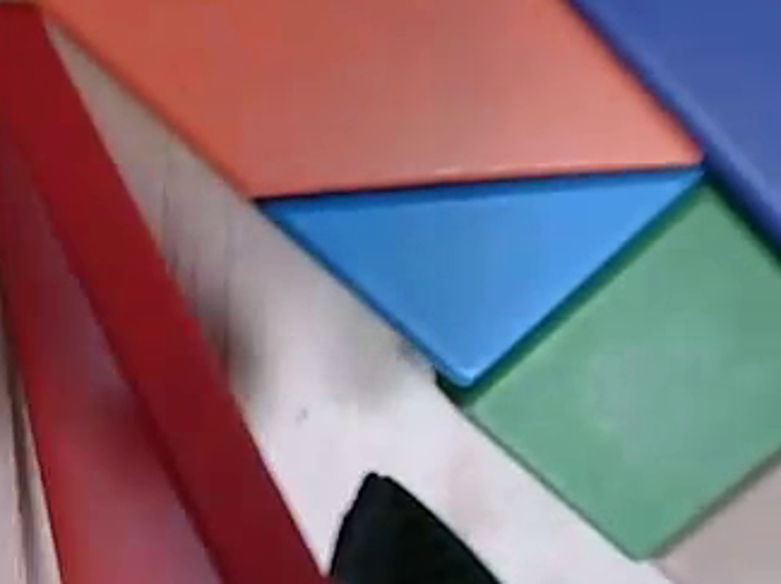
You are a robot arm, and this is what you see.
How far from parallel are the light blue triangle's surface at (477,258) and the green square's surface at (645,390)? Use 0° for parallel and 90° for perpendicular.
1 degree.
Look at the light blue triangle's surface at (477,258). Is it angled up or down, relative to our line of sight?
Down.
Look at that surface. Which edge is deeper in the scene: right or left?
Right.
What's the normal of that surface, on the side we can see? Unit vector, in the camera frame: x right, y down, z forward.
x=0.33, y=0.33, z=-0.89
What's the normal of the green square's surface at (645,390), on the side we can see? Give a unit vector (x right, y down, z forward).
x=0.33, y=0.34, z=-0.88
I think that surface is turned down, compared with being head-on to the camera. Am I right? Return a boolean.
True
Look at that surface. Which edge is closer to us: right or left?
Left.
